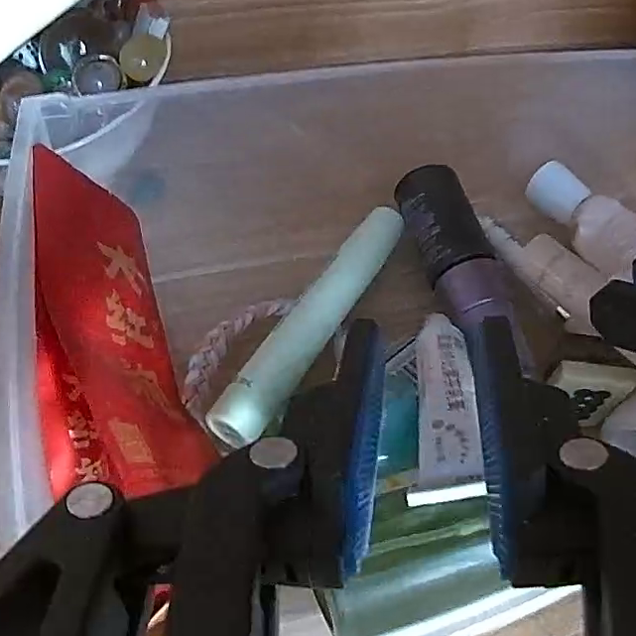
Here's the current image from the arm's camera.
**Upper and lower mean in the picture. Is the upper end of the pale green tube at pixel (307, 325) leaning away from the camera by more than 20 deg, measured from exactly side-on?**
Yes

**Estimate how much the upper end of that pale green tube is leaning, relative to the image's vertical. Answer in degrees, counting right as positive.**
37

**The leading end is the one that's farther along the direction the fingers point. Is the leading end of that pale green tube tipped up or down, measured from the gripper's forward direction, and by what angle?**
18 deg up

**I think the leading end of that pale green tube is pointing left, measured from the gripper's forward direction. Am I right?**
No

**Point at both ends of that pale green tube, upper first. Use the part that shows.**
(394, 209) and (222, 441)

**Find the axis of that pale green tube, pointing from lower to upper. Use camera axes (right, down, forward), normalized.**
x=0.49, y=-0.66, z=0.57

